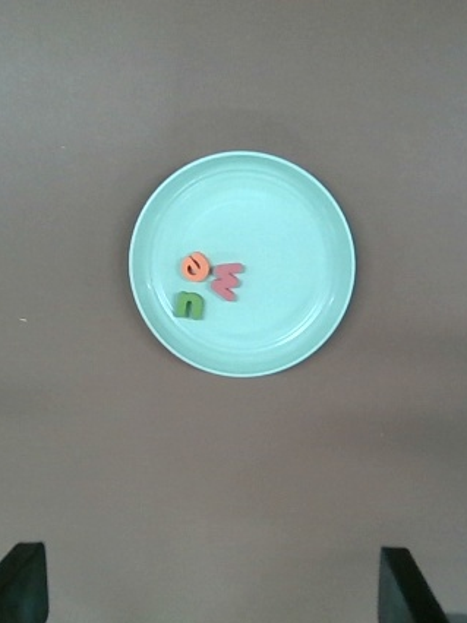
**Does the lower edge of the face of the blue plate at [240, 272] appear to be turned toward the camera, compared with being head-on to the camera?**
no

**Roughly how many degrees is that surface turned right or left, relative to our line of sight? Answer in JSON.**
{"direction": "left", "degrees": 1}

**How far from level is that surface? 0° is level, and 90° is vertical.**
2 degrees

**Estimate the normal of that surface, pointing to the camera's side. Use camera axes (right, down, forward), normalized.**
x=-0.02, y=0.22, z=-0.98

